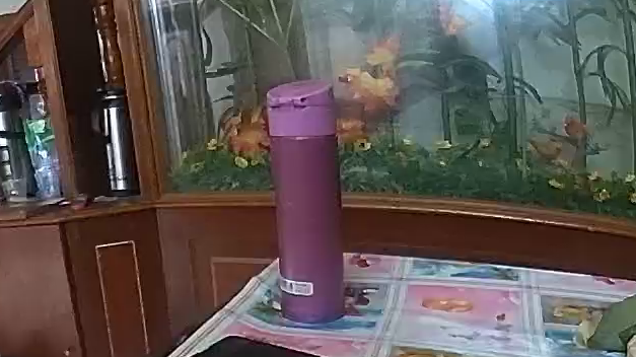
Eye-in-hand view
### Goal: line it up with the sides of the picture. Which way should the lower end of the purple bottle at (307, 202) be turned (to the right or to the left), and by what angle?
turn it left by 3 deg

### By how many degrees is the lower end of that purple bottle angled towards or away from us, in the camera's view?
away by 9 deg

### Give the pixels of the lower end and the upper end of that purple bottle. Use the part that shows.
(311, 324) and (297, 81)

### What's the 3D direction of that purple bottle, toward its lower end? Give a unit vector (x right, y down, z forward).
x=0.04, y=0.99, z=0.12

